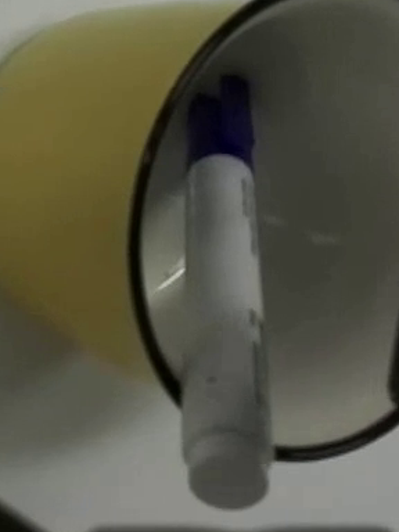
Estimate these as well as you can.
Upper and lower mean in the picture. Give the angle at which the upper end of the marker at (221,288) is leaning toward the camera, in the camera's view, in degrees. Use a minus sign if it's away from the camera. -53
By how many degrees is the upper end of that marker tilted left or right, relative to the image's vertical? 1 degree left
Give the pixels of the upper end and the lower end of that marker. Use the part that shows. (217,77) and (226,507)
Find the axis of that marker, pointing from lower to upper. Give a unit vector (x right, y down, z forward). x=0.01, y=-0.62, z=0.78
